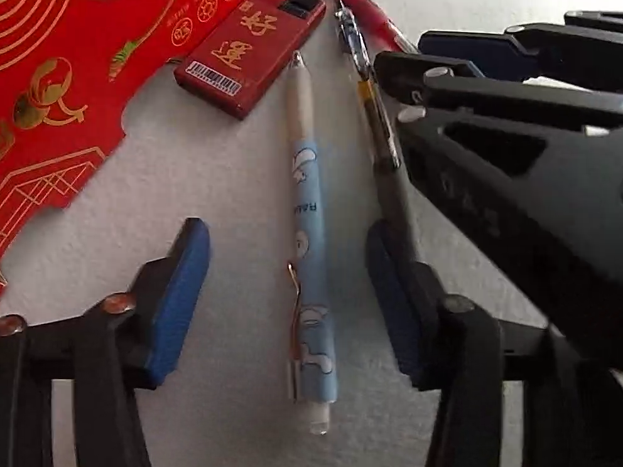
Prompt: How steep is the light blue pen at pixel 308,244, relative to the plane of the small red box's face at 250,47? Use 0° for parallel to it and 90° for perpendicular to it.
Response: 1 degree

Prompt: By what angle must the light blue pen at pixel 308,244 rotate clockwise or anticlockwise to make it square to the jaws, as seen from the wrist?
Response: Turn it clockwise by 2 degrees

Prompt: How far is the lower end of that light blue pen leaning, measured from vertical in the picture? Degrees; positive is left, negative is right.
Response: -3

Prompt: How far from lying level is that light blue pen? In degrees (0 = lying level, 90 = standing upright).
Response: 0 degrees

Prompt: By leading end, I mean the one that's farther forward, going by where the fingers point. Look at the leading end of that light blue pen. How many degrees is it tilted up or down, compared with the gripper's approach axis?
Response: Up by 47 degrees

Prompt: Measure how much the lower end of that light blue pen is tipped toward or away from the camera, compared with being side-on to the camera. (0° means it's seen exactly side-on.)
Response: Toward by 15 degrees

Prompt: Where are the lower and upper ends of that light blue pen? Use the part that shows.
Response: 315,434 and 297,52

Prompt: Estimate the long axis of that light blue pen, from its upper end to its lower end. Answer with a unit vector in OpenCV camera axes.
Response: [0.05, 0.97, -0.22]

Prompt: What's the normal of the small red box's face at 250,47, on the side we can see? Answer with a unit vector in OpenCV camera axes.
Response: [0.10, -0.21, -0.97]

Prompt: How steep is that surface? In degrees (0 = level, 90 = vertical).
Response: 2 degrees

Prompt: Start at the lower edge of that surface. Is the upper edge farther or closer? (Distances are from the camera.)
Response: Farther

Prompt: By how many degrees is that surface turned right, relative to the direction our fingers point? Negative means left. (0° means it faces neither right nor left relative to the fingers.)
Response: 2

